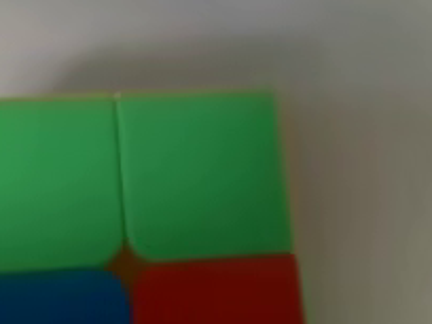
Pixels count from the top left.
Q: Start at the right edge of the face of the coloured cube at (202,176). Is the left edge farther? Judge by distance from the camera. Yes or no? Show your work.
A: Normal (right, down, forward): [0.29, -0.23, -0.93]
Result: No.
